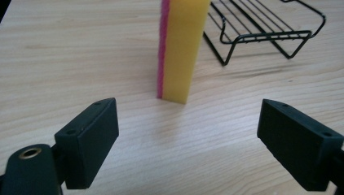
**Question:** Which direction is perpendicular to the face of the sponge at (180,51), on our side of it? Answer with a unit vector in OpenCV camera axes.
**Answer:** [-0.17, 0.75, -0.63]

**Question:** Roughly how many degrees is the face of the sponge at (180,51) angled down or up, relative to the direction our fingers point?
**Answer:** 33° down

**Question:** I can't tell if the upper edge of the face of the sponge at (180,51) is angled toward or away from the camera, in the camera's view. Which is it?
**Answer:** toward the camera

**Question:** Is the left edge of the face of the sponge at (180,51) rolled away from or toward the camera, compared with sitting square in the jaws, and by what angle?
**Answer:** 10° away from the camera

